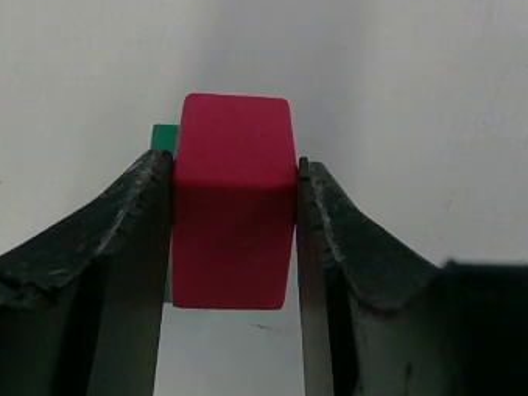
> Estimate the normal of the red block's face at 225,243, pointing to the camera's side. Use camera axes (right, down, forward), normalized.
x=0.03, y=0.60, z=-0.80
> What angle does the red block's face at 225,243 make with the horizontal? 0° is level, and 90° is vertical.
41 degrees
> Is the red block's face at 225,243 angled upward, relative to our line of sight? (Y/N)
N
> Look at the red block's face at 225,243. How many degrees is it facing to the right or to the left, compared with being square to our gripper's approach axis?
right by 2 degrees
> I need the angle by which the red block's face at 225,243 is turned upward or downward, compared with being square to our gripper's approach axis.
up by 22 degrees
